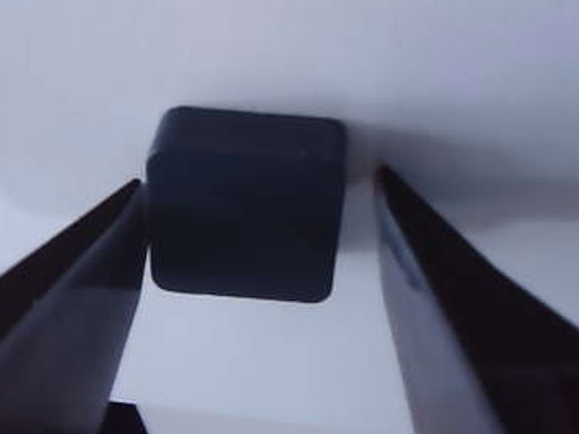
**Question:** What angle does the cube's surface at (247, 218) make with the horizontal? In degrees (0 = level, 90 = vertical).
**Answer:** 6°

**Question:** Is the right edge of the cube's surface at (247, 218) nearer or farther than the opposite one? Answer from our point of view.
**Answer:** nearer

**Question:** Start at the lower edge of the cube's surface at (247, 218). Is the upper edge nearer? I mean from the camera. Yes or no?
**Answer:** yes

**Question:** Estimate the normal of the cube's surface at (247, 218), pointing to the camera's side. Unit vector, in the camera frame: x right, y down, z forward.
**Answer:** x=-0.09, y=0.59, z=-0.80

